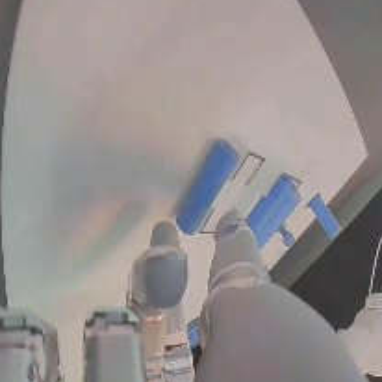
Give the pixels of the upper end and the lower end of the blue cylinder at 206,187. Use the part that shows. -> 230,144 and 183,230
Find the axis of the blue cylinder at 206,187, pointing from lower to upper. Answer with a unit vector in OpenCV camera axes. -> x=0.49, y=-0.78, z=-0.38
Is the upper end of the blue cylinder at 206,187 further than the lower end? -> no
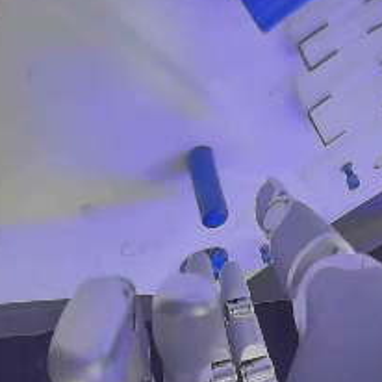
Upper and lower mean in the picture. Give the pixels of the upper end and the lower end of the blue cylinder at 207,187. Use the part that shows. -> 197,147 and 217,226
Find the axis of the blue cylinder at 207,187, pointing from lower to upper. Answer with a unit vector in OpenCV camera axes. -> x=-0.24, y=-0.78, z=0.58
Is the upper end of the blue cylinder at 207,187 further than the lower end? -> yes
